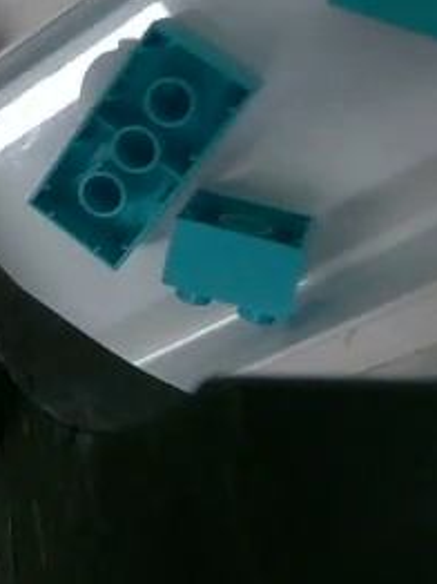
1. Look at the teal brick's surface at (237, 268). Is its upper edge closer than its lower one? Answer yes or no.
Yes.
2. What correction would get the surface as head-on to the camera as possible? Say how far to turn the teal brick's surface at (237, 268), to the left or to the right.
Turn it 9 deg to the right.
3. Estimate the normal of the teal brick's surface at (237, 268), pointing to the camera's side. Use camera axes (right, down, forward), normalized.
(-0.17, 0.25, -0.95)
